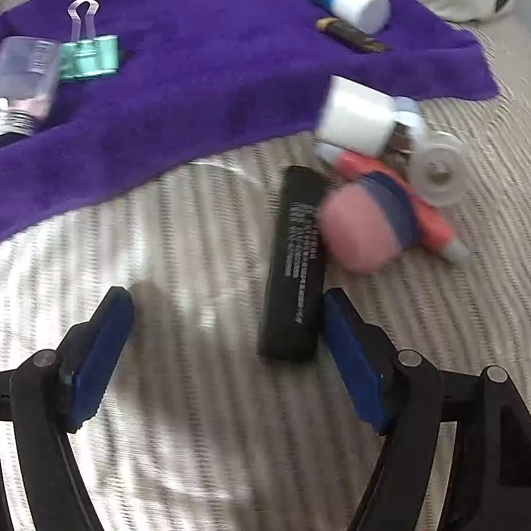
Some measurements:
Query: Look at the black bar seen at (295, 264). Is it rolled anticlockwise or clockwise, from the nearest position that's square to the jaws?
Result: clockwise
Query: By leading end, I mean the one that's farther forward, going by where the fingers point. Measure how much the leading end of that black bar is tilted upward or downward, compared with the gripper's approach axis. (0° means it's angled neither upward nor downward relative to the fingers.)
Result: 46° upward
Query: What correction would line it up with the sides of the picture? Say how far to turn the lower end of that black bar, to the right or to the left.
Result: turn it 5° to the right
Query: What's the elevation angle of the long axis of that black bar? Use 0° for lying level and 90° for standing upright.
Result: 1°
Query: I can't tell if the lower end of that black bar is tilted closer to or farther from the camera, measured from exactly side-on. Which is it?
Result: closer to the camera
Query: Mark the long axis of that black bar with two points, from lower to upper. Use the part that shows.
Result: (285, 361) and (301, 166)
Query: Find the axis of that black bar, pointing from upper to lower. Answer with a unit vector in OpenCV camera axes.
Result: (-0.11, 0.94, -0.33)
